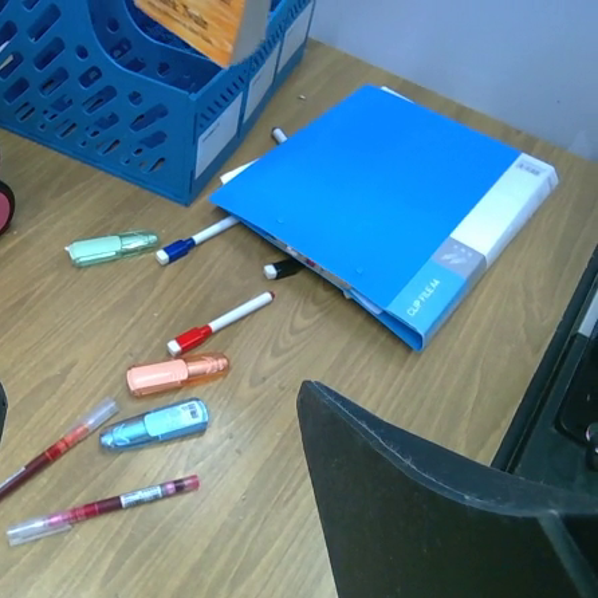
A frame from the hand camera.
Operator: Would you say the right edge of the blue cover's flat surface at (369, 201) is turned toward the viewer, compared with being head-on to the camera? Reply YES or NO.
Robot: NO
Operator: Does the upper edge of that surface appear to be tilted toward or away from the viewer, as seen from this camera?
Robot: Away.
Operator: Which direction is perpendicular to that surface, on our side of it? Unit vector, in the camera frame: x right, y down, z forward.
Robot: [0.24, -0.59, -0.77]
